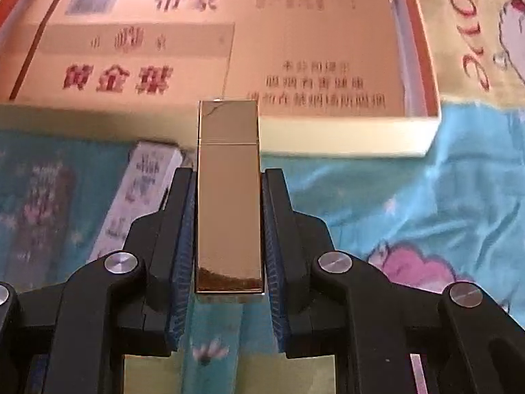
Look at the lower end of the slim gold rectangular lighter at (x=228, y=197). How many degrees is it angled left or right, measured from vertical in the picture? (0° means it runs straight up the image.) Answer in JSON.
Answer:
{"direction": "right", "degrees": 2}
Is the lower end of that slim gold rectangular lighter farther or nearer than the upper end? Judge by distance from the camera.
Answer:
nearer
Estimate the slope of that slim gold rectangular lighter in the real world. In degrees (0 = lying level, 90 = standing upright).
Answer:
1 degree
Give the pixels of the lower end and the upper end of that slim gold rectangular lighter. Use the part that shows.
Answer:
(x=231, y=294) and (x=226, y=100)
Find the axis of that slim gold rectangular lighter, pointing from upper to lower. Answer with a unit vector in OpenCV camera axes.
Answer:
[0.07, 0.90, -0.43]
